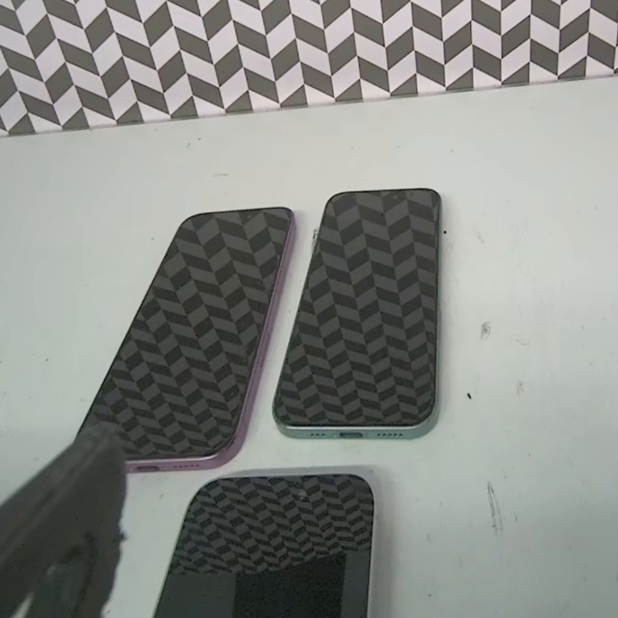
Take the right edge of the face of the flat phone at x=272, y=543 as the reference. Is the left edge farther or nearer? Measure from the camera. Farther.
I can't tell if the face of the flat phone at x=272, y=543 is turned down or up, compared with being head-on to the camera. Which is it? Up.
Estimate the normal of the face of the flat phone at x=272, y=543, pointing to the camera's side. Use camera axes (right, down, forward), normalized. [-0.22, -0.69, -0.70]
